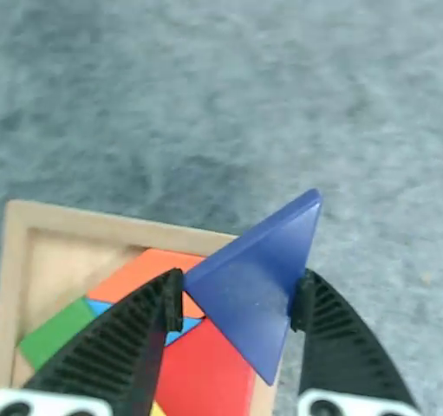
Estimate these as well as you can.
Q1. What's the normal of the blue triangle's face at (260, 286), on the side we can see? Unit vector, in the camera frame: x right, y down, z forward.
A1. [0.21, 0.45, -0.87]

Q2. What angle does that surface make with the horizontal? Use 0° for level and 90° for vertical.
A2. 29°.

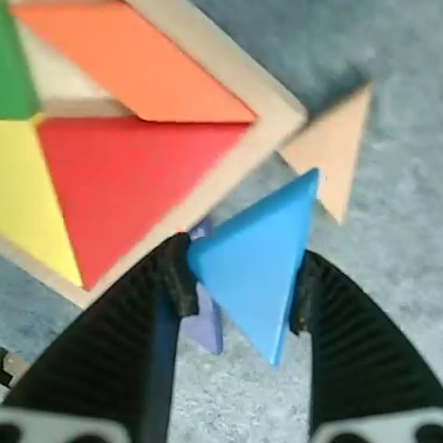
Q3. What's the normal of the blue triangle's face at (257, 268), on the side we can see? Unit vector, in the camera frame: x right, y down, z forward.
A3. [-0.20, 0.22, -0.96]

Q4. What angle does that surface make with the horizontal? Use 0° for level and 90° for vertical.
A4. 23°.

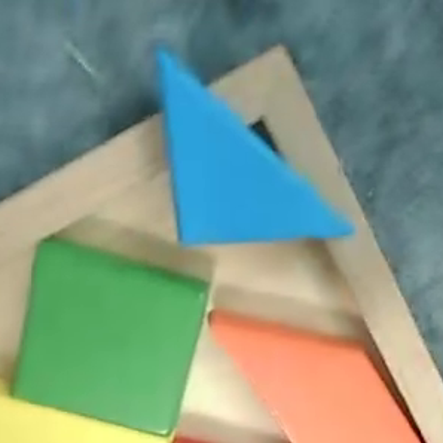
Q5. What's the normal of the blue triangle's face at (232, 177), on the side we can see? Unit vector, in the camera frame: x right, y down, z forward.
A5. [-0.08, 0.13, -0.99]

